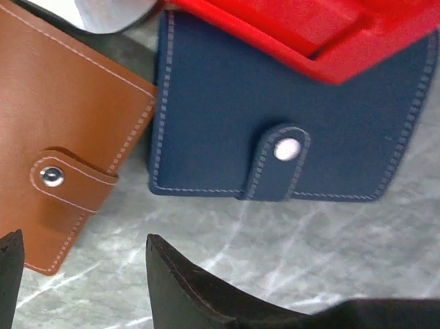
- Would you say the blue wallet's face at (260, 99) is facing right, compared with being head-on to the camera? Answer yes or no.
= yes
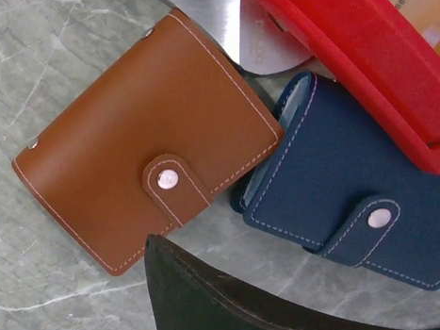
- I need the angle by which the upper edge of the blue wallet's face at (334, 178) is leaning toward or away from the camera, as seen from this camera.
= 13 degrees toward
